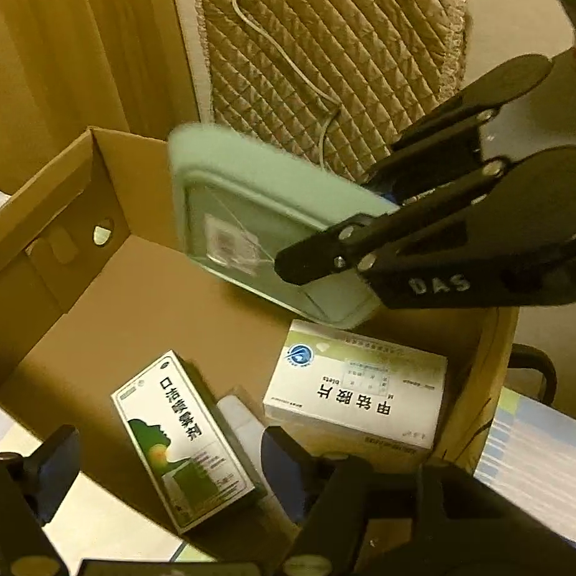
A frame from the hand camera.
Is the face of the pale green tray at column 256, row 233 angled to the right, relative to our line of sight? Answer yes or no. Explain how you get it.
Normal (right, down, forward): [-0.40, 0.80, -0.45]
Result: no
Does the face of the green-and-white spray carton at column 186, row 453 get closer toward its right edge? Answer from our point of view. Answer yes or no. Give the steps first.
Normal (right, down, forward): [-0.19, -0.54, -0.82]
Result: yes
